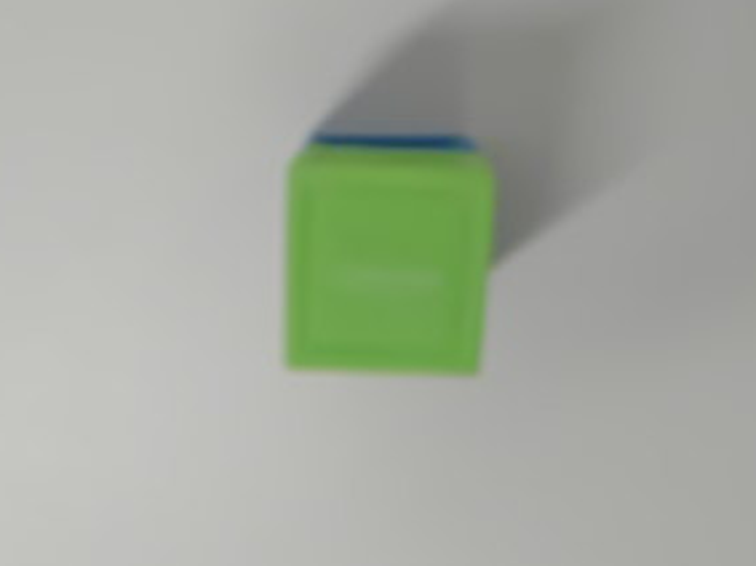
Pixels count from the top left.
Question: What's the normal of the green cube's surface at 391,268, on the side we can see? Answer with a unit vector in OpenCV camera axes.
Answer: x=-0.01, y=0.15, z=-0.99

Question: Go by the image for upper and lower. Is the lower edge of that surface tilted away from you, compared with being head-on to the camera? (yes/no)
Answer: Yes

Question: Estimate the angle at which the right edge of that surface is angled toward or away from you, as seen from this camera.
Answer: 0 degrees

